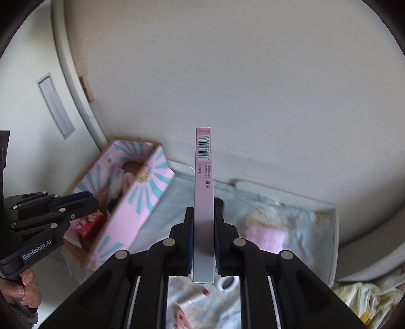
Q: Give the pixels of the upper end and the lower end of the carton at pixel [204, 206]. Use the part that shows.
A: [203, 127] and [204, 283]
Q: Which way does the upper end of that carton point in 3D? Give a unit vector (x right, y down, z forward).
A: x=0.00, y=-0.84, z=0.54
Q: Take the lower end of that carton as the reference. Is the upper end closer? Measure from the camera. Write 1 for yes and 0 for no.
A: 0
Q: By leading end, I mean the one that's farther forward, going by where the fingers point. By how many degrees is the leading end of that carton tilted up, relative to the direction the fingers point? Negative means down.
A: 45
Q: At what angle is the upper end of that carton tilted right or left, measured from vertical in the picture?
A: 0 degrees
